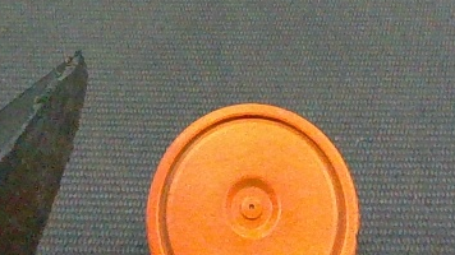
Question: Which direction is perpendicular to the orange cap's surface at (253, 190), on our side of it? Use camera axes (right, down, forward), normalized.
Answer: (-0.02, -0.29, -0.96)

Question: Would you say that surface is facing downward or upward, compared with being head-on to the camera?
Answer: upward

